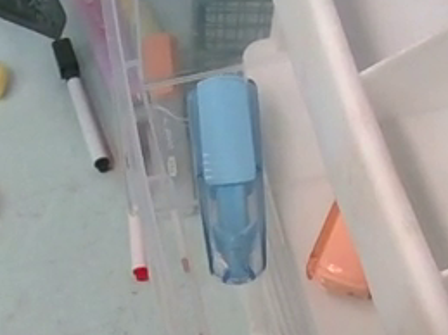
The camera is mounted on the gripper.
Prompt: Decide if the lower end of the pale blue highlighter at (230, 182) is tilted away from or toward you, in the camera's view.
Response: Toward.

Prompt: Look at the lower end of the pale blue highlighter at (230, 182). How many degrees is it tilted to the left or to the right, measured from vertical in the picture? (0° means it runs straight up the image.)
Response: Right by 5 degrees.

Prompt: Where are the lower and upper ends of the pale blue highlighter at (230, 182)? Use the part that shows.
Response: (239, 283) and (221, 75)

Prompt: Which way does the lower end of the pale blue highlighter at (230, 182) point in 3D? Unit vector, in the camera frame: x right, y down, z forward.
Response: (0.09, 0.86, -0.49)

